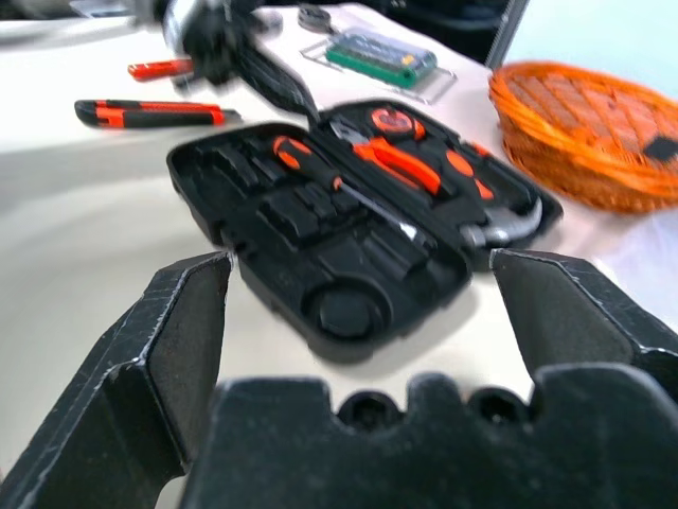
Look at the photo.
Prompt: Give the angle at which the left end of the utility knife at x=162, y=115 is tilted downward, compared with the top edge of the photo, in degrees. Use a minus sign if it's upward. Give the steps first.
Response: Ends: left x=75, y=115; right x=239, y=115
Result: 0

